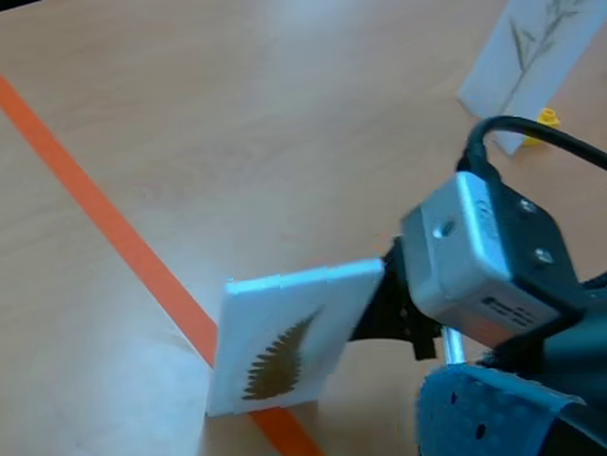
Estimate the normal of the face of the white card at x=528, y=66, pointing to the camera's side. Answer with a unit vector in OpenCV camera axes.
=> [-0.89, 0.09, -0.46]
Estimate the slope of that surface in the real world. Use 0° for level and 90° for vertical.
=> 86°
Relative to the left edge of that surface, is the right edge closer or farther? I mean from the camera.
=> closer
